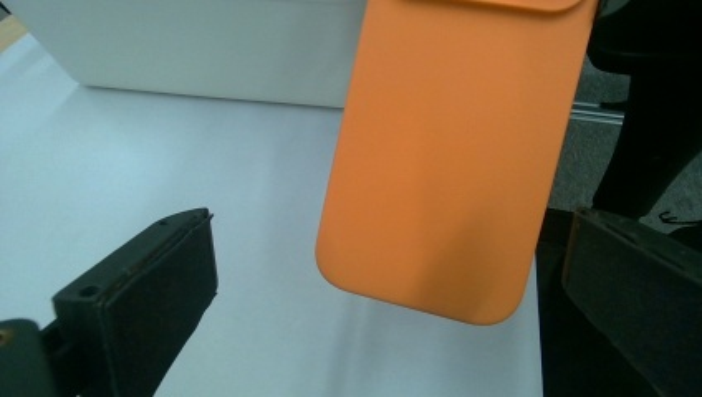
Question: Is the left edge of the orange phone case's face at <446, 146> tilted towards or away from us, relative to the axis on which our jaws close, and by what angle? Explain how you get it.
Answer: Normal (right, down, forward): [-0.17, 0.06, -0.98]
Line between the fingertips: [1.00, 0.00, 0.00]
Result: 10° away from us.

